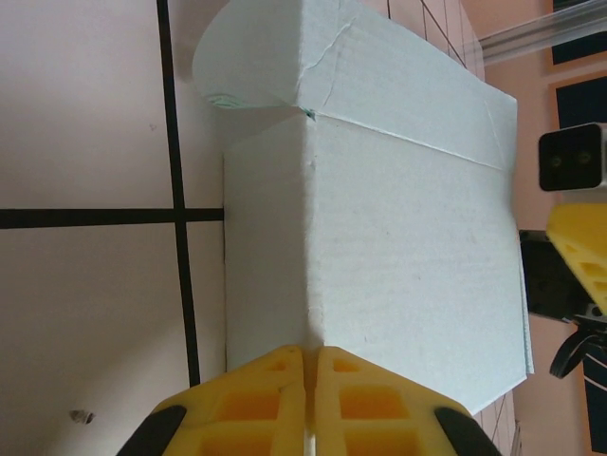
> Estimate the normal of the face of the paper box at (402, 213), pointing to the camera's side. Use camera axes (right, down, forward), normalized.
(0.67, -0.05, -0.74)
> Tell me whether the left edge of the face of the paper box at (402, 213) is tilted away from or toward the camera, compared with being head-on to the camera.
toward
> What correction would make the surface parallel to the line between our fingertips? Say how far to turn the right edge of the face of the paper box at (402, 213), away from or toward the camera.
turn it 42 deg toward the camera
